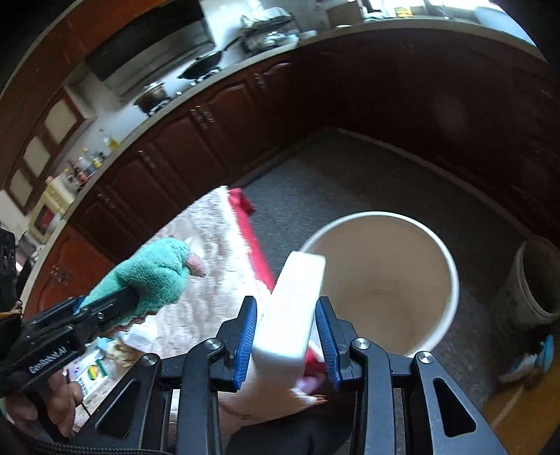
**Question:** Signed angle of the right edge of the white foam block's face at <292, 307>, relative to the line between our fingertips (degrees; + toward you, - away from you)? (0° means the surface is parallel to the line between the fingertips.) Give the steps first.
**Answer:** Normal (right, down, forward): x=0.01, y=-0.78, z=-0.63
Line between the fingertips: x=1.00, y=0.00, z=0.00
Result: -1

